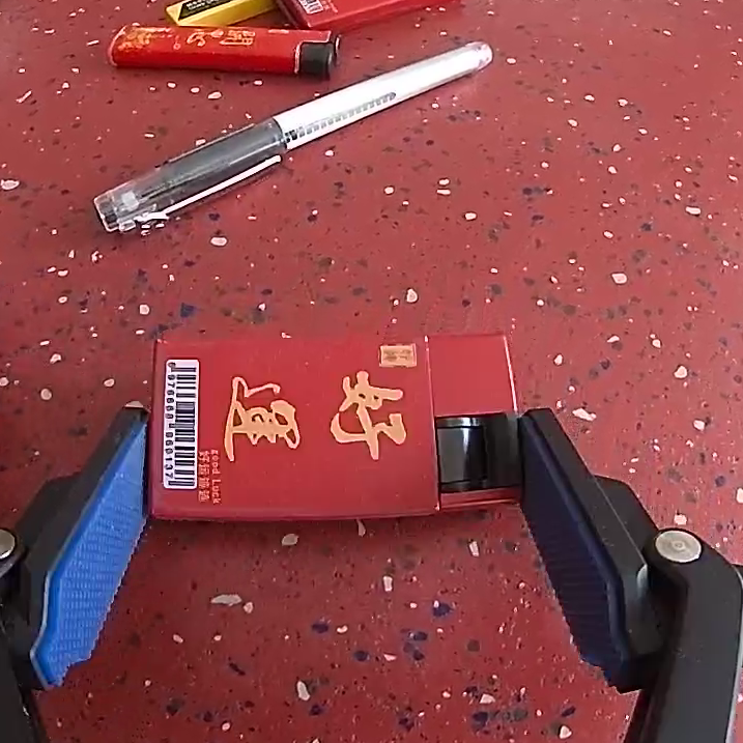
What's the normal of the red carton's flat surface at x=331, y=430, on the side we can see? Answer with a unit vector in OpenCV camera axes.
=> [0.07, -0.27, -0.96]
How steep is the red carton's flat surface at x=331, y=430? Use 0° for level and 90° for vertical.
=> 11 degrees
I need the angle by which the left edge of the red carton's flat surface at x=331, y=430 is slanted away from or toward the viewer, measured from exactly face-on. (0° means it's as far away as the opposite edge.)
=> 1 degree toward
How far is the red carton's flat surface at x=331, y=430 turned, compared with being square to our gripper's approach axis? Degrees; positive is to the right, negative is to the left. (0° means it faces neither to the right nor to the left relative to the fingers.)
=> 1
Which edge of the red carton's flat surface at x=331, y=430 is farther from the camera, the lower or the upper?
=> upper
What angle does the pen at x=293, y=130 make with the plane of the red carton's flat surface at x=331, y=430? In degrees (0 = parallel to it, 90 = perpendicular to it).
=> 5 degrees
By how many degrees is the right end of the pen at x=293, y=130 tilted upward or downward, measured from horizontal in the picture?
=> 24 degrees up
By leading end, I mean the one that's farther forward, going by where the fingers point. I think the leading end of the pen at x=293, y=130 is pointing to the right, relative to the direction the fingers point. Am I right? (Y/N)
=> Y
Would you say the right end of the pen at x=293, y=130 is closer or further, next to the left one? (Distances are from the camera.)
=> further
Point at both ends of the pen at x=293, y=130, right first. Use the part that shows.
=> x=489, y=47 and x=102, y=223
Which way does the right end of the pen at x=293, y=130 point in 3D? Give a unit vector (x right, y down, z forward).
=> [0.80, -0.51, 0.30]
